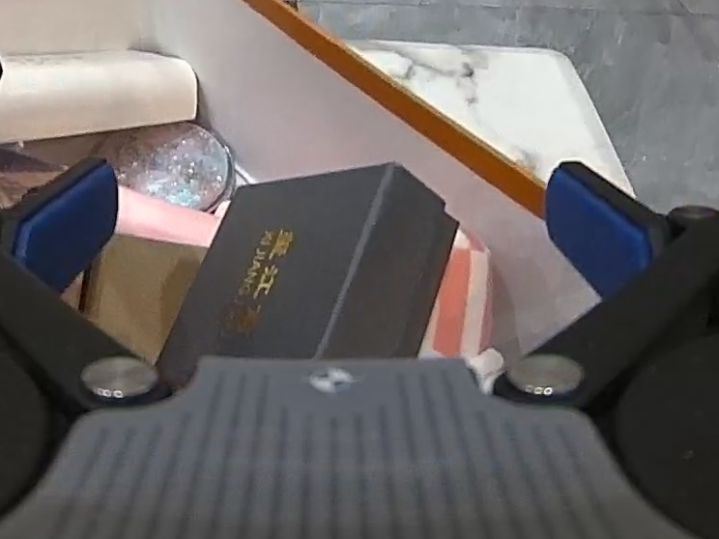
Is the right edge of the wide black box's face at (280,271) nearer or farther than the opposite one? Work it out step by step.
Normal (right, down, forward): (-0.65, -0.41, -0.64)
Result: Nearer
